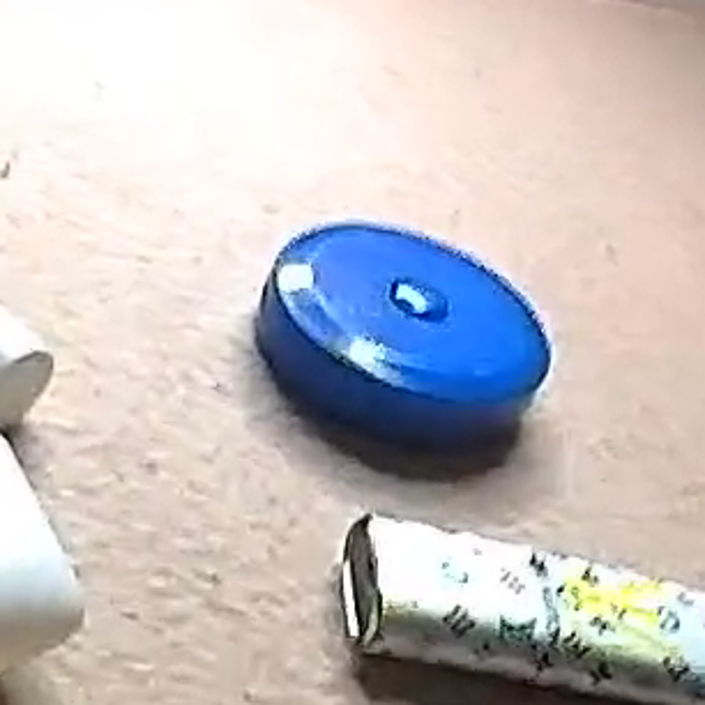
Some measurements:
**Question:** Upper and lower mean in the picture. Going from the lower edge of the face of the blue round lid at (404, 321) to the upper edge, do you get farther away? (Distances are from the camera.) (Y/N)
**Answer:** Y

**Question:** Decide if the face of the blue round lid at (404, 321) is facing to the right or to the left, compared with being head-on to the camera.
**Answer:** To the right.

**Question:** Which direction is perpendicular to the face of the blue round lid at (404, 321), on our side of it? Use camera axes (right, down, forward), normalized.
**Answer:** x=0.32, y=-0.73, z=-0.61

